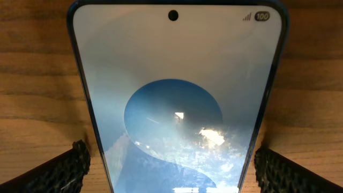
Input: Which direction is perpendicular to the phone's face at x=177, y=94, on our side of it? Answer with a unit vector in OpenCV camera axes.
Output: (-0.05, 0.45, -0.89)
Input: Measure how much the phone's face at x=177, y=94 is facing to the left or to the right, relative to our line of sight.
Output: 2° to the left
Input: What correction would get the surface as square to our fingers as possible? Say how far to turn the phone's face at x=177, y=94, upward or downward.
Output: Turn it 1° upward
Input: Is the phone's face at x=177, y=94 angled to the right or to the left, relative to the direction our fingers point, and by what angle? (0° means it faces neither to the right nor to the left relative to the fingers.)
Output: 3° to the left
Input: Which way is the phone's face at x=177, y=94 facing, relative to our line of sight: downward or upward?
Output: Downward
